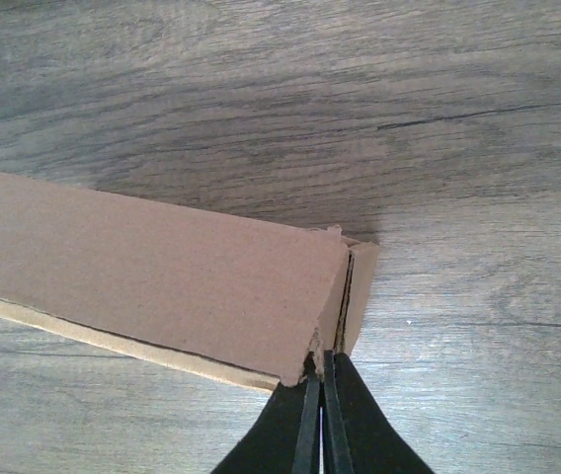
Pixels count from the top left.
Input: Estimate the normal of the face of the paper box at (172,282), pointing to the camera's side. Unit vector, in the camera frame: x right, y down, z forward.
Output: (-0.13, -0.71, -0.69)
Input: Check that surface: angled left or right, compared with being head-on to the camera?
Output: left
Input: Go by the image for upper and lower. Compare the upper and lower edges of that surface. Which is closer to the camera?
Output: lower
